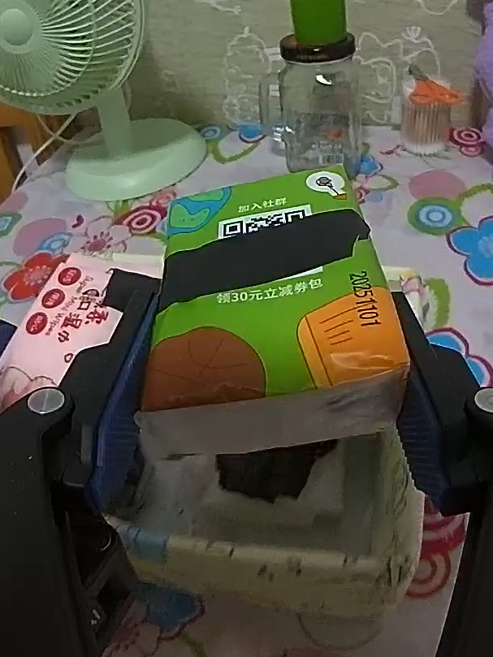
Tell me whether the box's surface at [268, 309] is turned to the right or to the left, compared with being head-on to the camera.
Left
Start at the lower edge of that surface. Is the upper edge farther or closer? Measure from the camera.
Farther
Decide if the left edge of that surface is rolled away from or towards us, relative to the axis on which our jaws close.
Away
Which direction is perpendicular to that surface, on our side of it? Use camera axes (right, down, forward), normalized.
x=-0.23, y=-0.61, z=-0.76
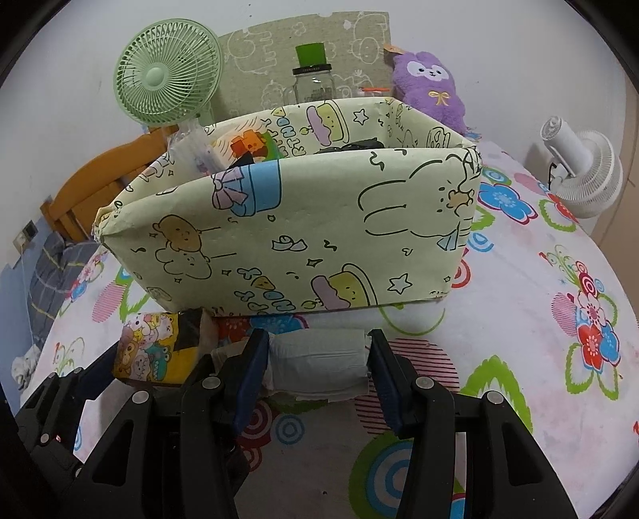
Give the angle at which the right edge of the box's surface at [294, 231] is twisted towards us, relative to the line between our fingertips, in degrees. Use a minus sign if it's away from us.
-1
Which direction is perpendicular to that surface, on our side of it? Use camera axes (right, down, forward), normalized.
x=0.03, y=0.73, z=-0.68
